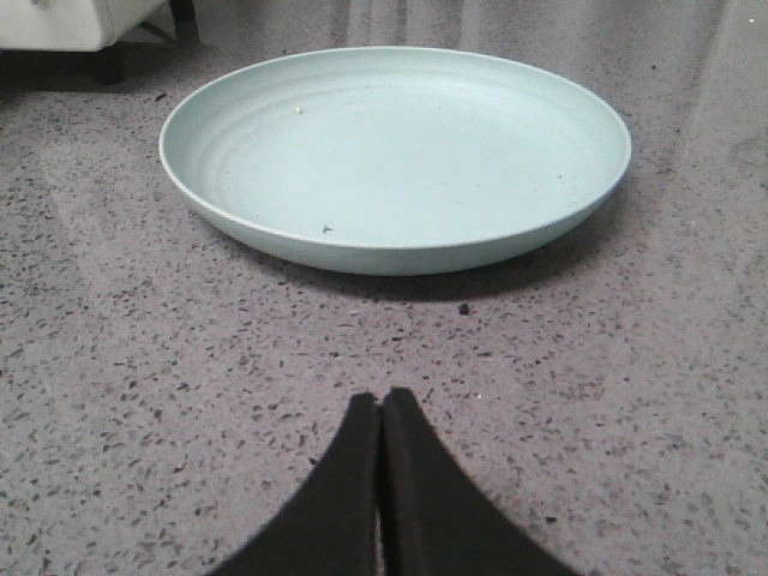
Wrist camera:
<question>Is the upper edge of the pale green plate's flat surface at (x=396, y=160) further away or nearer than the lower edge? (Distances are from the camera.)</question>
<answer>Further away.</answer>
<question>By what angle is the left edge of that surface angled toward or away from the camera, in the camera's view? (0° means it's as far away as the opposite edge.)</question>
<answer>Toward the camera by 1 degree.</answer>
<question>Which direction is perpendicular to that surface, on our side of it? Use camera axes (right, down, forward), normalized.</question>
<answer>x=-0.01, y=-0.75, z=-0.66</answer>
